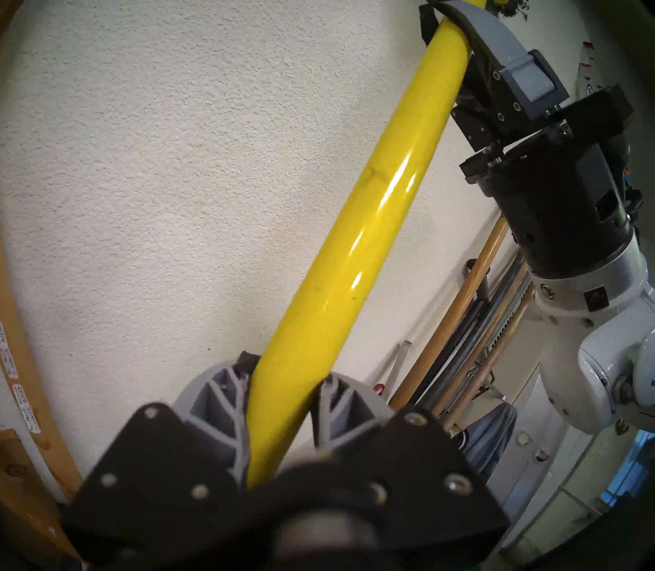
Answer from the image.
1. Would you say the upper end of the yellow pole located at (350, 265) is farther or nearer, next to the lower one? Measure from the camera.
farther
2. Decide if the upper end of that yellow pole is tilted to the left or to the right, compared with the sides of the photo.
right
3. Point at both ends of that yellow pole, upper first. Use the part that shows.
(458, 24) and (239, 480)
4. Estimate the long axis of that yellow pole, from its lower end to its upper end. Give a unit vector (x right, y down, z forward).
(0.44, -0.89, 0.14)
